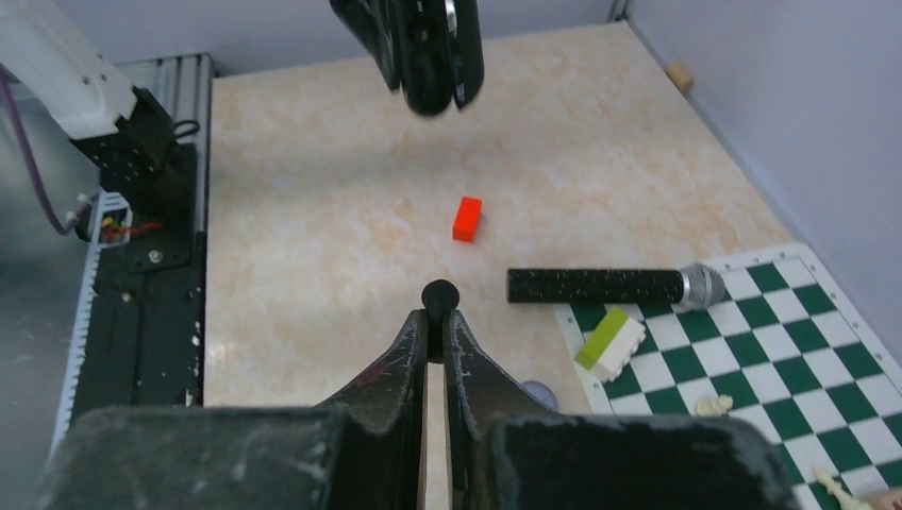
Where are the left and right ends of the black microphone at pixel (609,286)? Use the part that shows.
(507,286) and (724,287)
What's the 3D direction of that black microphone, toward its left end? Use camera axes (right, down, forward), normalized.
x=-1.00, y=0.00, z=0.03
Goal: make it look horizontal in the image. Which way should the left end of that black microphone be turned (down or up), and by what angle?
0°
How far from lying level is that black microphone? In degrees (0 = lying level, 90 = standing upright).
3°
